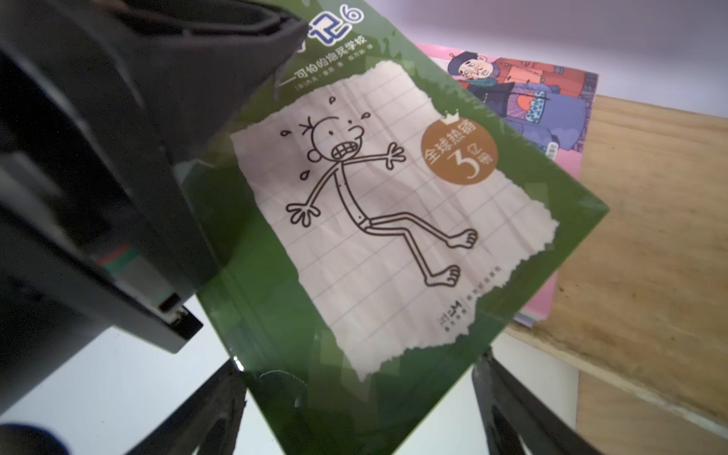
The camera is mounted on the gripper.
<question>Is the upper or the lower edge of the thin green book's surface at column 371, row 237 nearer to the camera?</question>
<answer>The lower edge.</answer>
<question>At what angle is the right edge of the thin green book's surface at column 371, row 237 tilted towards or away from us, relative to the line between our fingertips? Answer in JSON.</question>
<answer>{"direction": "away", "degrees": 2}</answer>
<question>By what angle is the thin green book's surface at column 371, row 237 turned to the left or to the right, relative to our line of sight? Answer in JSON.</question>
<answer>{"direction": "right", "degrees": 5}</answer>
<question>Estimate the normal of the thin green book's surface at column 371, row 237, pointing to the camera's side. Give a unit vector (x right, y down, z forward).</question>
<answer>x=0.05, y=-0.36, z=-0.93</answer>
